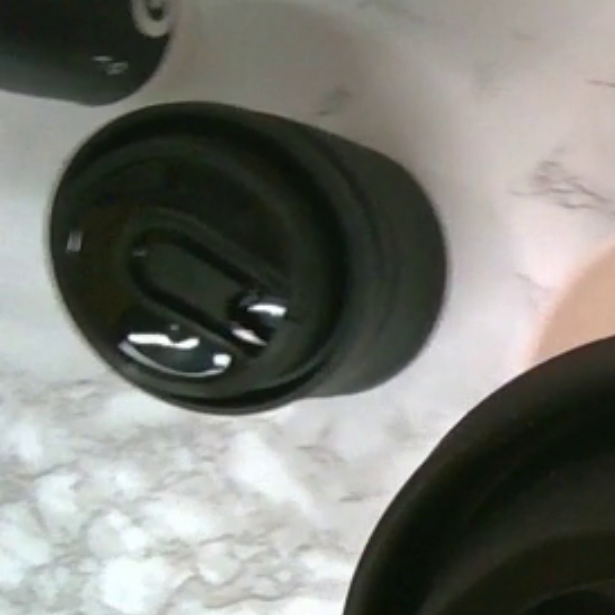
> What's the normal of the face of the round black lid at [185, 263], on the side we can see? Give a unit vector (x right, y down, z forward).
(-0.42, 0.17, -0.89)
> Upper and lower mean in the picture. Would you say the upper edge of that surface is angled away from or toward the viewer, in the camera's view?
Toward the viewer.
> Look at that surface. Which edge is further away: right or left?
The left edge.
